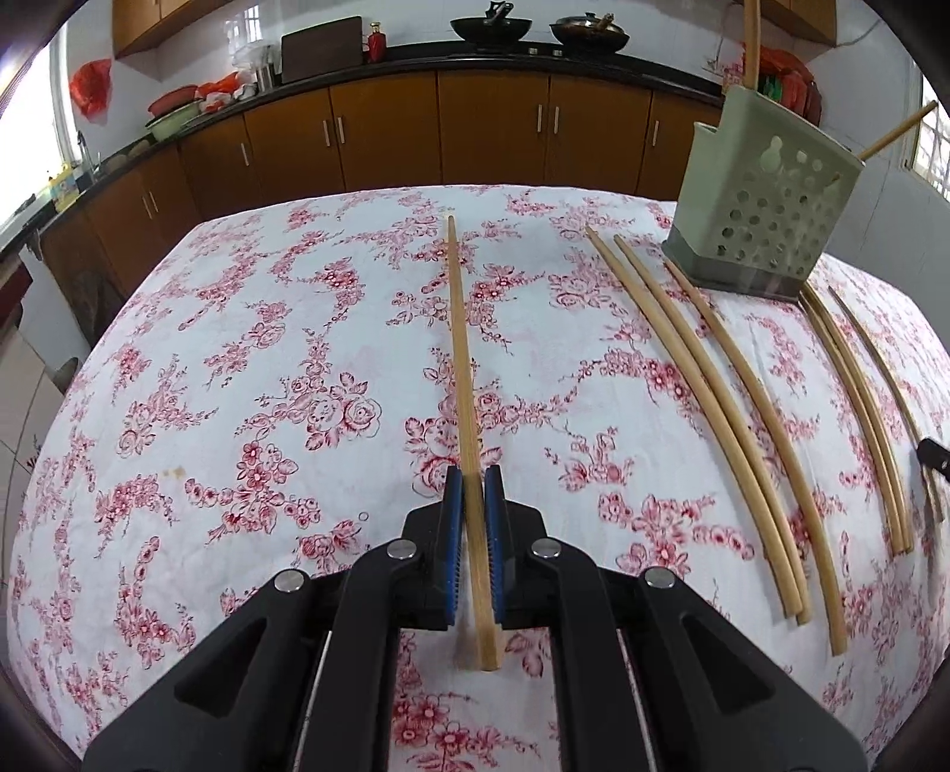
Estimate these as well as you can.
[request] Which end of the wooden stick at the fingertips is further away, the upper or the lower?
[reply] Upper
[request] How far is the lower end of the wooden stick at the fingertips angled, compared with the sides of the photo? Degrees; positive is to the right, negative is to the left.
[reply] 5
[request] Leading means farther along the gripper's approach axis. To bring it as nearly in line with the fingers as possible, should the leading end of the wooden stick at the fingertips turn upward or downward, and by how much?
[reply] Turn it 35 degrees down
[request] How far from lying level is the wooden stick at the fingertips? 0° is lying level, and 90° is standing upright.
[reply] 1 degree
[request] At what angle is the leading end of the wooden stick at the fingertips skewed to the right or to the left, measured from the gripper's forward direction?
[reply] 6 degrees left
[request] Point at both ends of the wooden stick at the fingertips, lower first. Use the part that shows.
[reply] (489, 670) and (450, 215)
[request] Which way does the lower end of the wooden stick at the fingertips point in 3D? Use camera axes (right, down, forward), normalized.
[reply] x=0.08, y=0.77, z=-0.63
